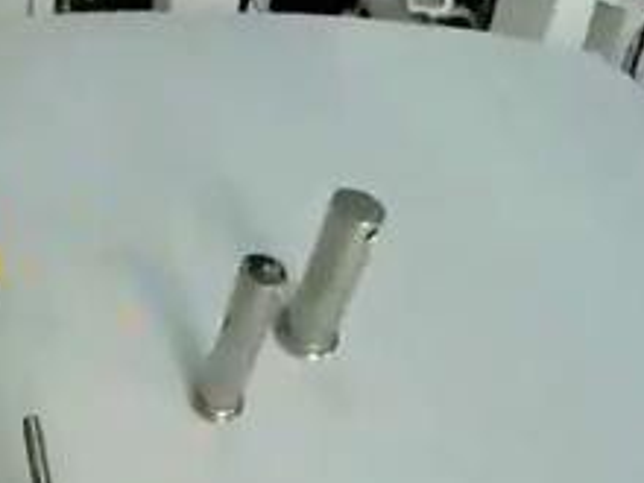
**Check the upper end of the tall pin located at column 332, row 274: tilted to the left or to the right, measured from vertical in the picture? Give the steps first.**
Ends: upper column 362, row 191; lower column 297, row 357
Result: right

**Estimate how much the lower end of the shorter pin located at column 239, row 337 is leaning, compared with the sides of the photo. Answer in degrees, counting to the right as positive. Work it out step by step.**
Ends: lower column 205, row 417; upper column 271, row 256
Result: -22

